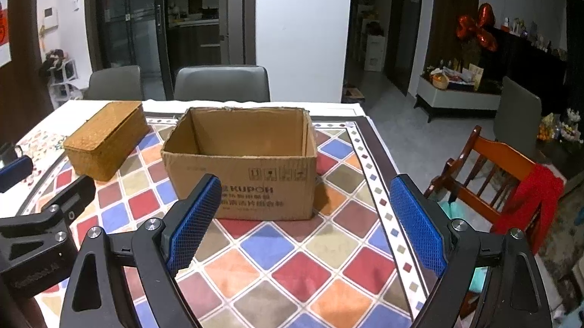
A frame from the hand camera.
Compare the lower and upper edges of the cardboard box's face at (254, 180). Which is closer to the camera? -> Upper.
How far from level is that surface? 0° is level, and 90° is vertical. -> 89°.
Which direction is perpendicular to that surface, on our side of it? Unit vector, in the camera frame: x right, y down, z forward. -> [0.03, 0.66, -0.75]
